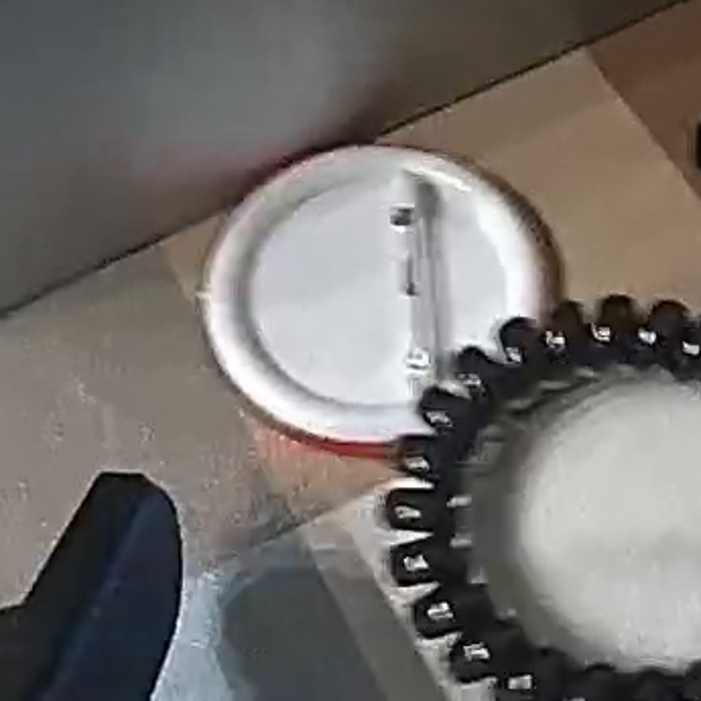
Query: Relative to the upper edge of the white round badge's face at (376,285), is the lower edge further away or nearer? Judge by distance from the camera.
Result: Nearer.
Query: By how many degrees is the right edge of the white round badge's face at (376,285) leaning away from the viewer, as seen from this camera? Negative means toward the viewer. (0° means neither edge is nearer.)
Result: -5
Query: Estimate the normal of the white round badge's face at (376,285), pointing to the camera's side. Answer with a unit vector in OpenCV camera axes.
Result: (-0.09, -0.43, -0.90)
